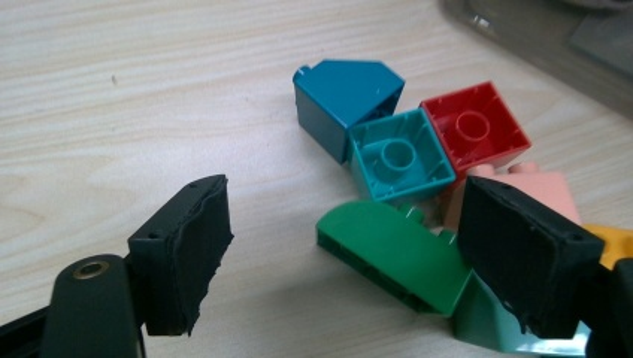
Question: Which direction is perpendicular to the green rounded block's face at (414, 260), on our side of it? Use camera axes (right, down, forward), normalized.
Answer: [-0.01, -0.40, -0.92]

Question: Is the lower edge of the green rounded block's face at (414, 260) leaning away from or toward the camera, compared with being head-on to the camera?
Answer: toward

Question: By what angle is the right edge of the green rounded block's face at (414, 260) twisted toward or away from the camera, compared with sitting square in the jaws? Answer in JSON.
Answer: {"direction": "toward", "degrees": 1}

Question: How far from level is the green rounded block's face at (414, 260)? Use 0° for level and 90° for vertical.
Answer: 3°

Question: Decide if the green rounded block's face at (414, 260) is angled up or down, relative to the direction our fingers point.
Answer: up

